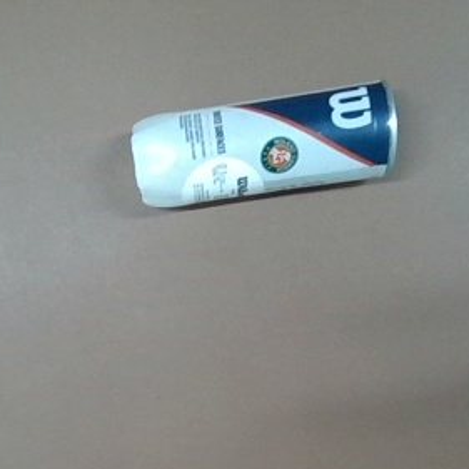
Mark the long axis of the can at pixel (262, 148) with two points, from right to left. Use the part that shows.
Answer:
(397, 128) and (134, 168)
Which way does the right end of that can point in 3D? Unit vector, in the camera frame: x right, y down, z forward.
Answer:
(0.99, -0.13, 0.00)
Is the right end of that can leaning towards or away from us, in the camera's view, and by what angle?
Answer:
3° away
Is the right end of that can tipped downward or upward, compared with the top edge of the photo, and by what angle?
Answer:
9° up
